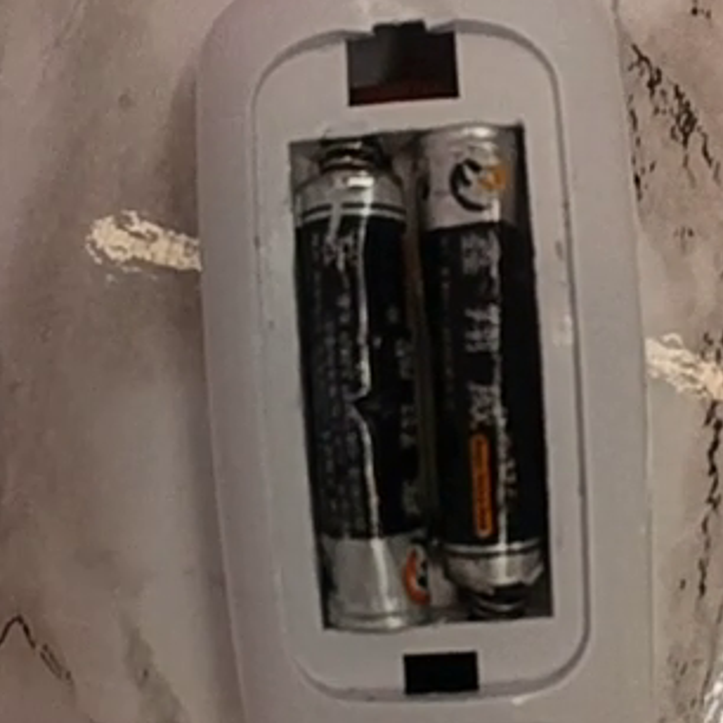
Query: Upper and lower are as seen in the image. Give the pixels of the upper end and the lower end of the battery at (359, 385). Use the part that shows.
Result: (352, 139) and (373, 631)
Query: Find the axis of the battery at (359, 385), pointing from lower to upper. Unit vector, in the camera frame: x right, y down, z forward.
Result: (-0.04, -1.00, 0.04)
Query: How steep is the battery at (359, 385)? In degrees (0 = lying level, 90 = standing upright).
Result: 1 degree
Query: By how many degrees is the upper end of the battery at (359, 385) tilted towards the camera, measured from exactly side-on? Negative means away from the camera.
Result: -1
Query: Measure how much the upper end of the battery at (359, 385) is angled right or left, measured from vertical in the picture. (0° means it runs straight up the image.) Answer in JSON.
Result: {"direction": "left", "degrees": 2}
